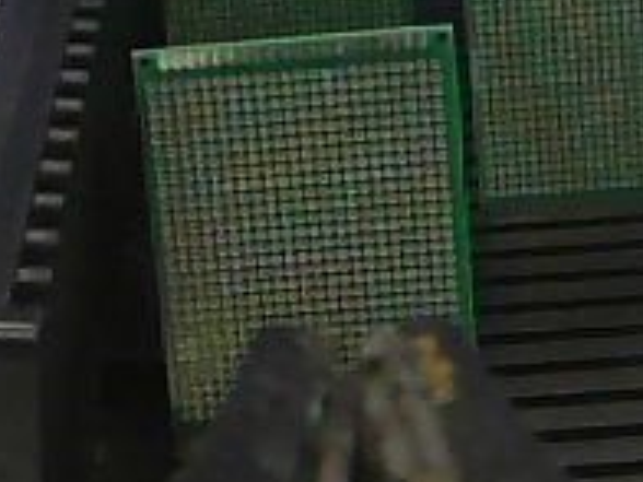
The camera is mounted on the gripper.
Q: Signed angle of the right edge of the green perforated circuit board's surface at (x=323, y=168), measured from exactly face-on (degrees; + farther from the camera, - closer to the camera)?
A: -1
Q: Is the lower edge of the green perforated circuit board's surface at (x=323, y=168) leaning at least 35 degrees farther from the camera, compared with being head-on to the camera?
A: nope
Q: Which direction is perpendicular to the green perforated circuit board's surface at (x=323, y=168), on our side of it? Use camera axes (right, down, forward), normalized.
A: (-0.01, 0.33, -0.94)
